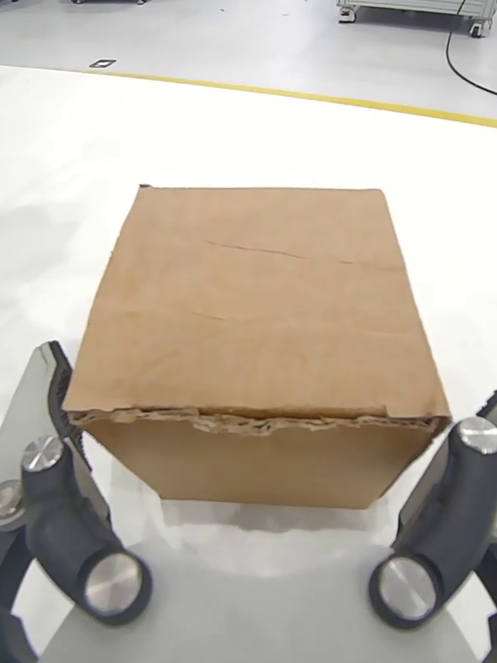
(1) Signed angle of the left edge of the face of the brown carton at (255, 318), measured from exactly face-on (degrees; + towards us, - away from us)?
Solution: -4
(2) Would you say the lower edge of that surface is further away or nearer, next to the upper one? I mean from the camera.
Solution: nearer
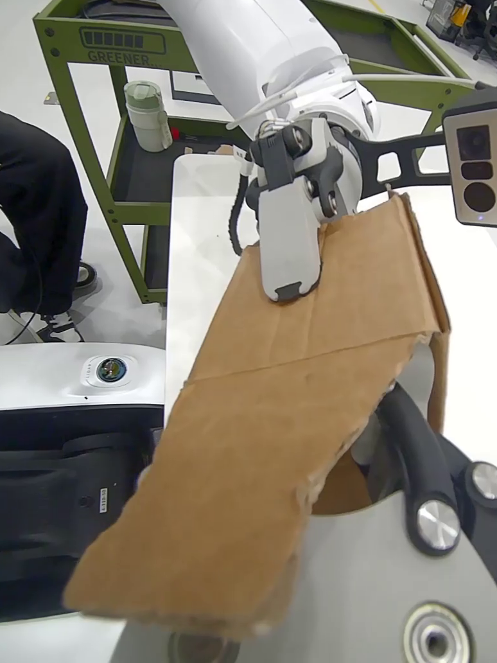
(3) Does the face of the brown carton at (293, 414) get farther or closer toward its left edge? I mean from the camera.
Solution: farther
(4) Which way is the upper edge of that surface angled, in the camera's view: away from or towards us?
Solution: away
